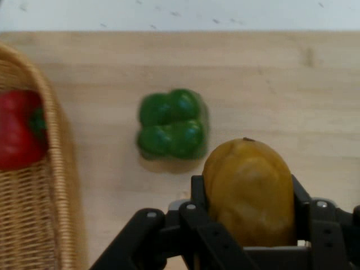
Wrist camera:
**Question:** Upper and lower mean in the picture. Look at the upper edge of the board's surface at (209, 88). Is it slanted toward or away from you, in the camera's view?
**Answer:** away from me

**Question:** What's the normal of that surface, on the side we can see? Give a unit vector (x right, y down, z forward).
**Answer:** [-0.16, -0.32, -0.93]

